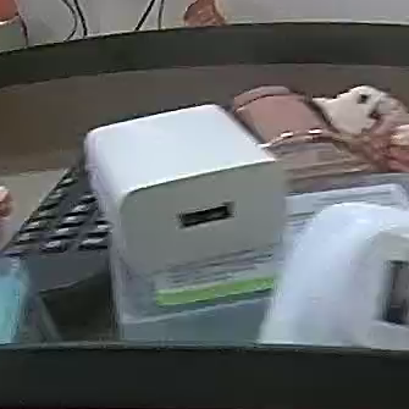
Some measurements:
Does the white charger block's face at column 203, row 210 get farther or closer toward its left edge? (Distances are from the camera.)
closer

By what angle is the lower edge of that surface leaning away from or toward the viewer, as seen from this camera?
away by 18 deg

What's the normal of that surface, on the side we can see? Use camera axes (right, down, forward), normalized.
[0.20, 0.30, -0.93]

